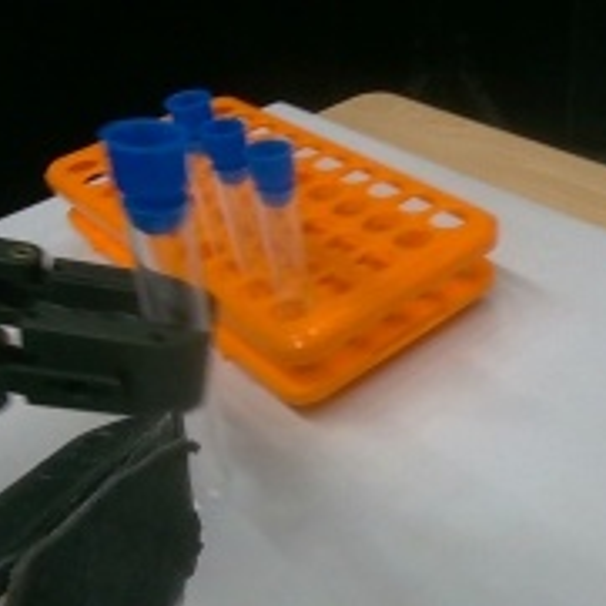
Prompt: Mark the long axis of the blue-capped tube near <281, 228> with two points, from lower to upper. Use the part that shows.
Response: <294, 313> and <267, 138>

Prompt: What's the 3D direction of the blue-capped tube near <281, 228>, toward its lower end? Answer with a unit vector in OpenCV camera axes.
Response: x=0.11, y=0.79, z=0.61

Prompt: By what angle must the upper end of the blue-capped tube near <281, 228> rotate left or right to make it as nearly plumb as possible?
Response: Turn it 5° left

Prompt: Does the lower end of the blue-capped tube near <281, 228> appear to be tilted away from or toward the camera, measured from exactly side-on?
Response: Away from the camera

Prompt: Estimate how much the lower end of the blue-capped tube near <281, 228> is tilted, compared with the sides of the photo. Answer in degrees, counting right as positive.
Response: 9

